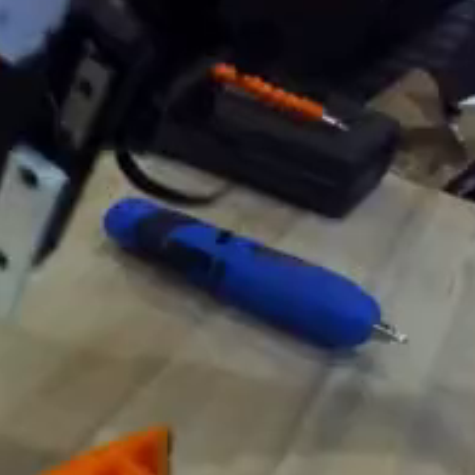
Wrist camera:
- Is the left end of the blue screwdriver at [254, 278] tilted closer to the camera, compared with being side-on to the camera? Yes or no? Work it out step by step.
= Ends: left [106, 214]; right [404, 342]
Axis, right to left (right, down, forward): x=-0.87, y=-0.36, z=0.34
Result: no
